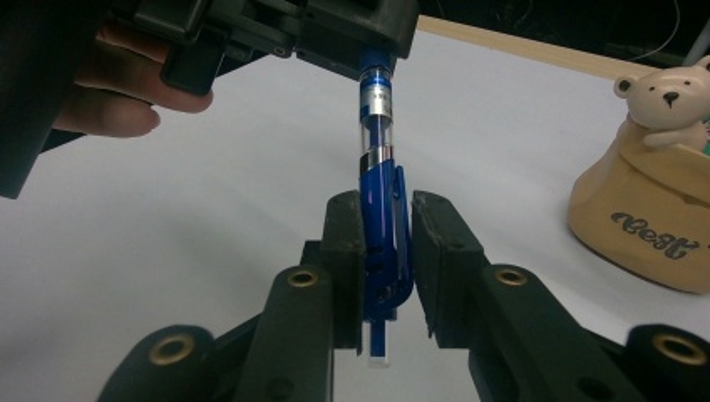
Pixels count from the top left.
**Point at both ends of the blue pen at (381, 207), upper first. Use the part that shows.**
(373, 52) and (389, 365)

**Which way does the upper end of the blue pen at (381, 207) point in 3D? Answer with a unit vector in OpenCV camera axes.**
[-0.02, -0.93, 0.37]

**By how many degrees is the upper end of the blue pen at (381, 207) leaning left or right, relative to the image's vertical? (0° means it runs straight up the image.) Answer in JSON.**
{"direction": "left", "degrees": 3}

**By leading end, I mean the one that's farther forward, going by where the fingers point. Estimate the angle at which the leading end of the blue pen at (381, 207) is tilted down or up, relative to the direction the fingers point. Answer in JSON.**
{"direction": "up", "degrees": 50}

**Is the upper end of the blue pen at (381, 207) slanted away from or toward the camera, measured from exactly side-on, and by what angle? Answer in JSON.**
{"direction": "away", "degrees": 24}

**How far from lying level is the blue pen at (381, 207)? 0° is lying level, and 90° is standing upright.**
23°.

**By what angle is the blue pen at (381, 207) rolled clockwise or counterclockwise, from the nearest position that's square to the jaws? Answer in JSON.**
{"direction": "counterclockwise", "degrees": 2}

